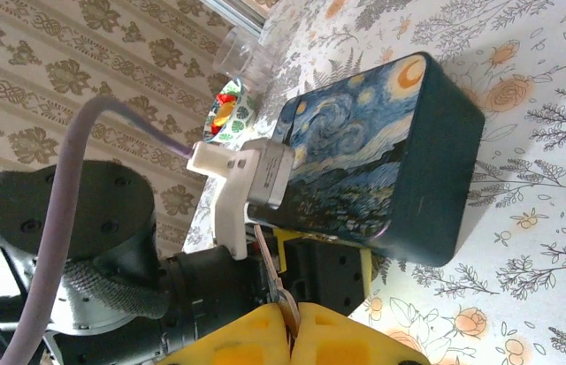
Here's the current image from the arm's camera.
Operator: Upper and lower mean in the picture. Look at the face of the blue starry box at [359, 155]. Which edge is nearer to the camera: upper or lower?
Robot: the lower edge
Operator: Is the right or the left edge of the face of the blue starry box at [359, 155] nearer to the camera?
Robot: the right edge
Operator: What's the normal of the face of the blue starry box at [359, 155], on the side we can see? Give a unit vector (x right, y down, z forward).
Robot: (-0.78, -0.36, -0.51)
